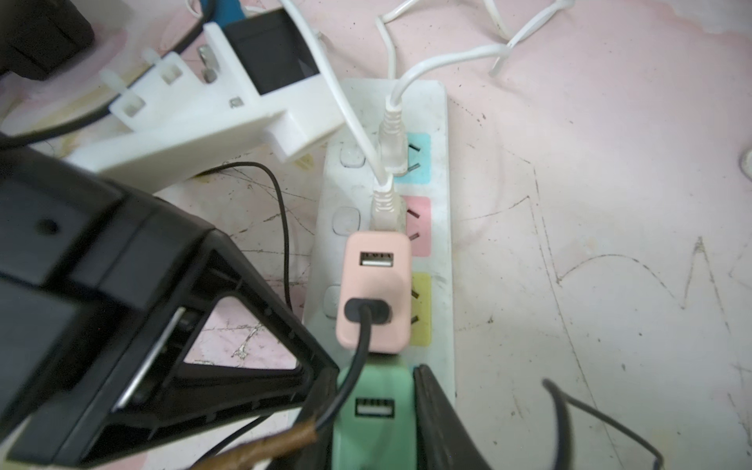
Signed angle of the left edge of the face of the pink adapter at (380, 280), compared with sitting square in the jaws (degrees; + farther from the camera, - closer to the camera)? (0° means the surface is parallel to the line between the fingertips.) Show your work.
Normal (right, down, forward): (-0.08, -0.38, -0.92)
Line between the fingertips: (1.00, 0.01, 0.01)
Result: 5
